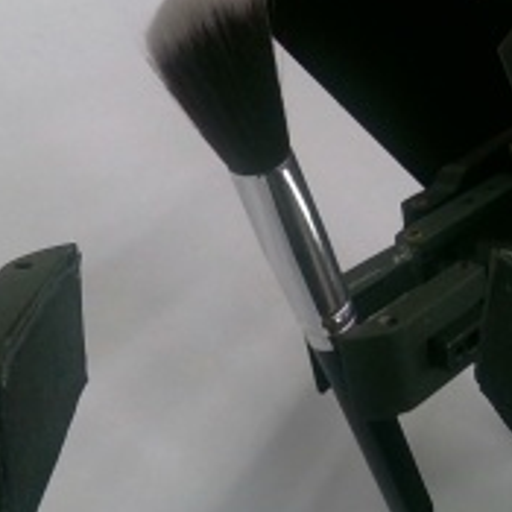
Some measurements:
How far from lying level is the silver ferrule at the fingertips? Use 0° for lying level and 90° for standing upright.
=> 31°
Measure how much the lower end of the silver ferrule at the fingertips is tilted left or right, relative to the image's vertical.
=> 24° right
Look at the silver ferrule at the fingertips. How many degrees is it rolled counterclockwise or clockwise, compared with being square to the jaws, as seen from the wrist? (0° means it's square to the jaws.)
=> 25° counterclockwise
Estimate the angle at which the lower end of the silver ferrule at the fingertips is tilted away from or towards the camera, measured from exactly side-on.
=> 31° away
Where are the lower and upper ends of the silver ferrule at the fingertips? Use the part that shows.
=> [340, 344] and [259, 163]
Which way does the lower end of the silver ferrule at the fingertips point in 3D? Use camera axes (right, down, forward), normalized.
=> [0.38, 0.79, 0.48]
